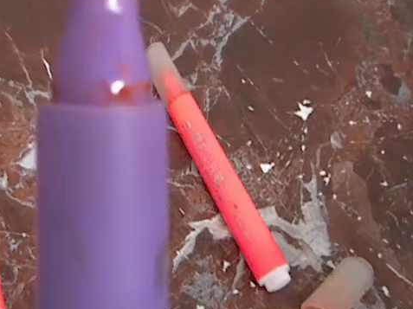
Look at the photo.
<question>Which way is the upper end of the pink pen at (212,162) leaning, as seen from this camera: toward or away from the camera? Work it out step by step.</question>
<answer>Ends: upper (149,46); lower (281,288)
Axis, lower to upper (right, down, forward): [-0.46, -0.80, 0.39]
Result: away</answer>
